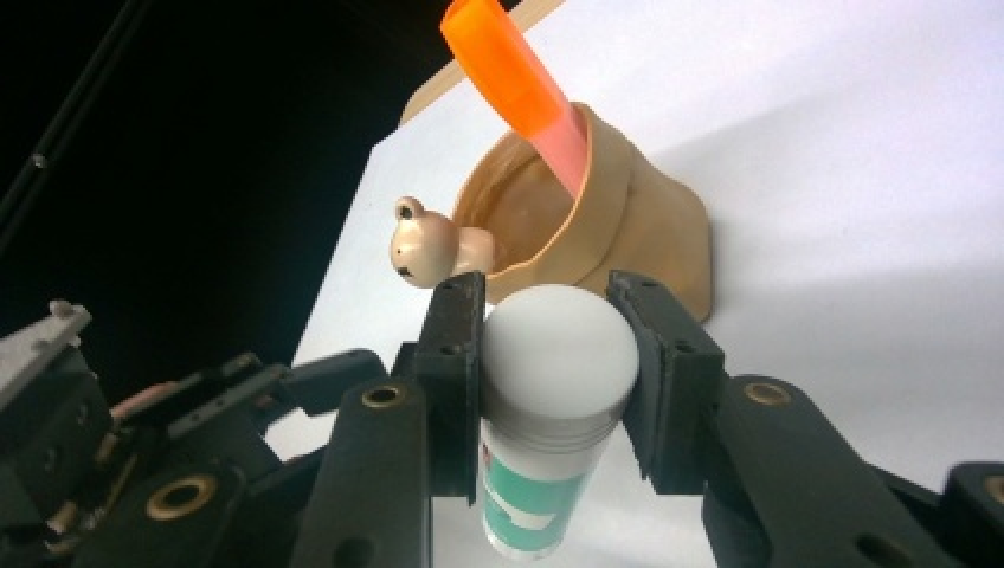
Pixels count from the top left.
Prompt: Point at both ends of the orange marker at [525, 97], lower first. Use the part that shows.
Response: [593, 184] and [451, 2]

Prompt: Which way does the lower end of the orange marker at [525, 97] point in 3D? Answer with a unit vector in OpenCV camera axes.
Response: [0.63, 0.61, 0.48]

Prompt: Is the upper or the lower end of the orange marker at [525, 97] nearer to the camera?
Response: The upper end.

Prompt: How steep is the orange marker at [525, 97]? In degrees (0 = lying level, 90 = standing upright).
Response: 74°.

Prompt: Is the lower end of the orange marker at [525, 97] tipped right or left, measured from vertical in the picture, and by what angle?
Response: Right by 38°.

